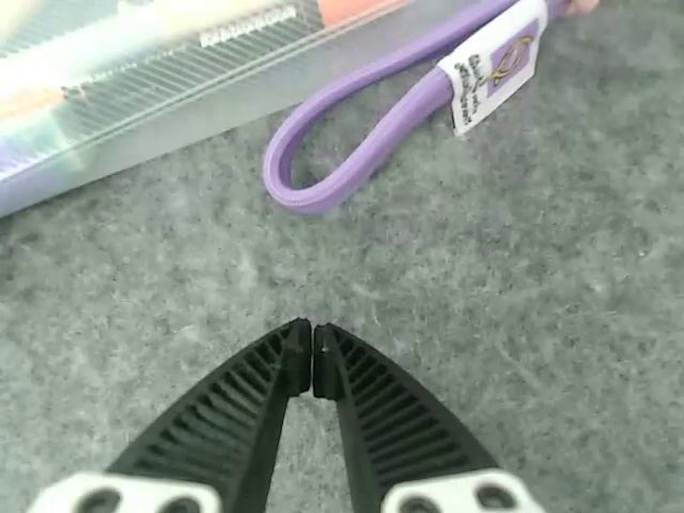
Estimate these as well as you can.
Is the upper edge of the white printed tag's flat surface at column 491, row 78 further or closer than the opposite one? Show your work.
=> Normal (right, down, forward): x=0.51, y=0.60, z=-0.62
Result: closer
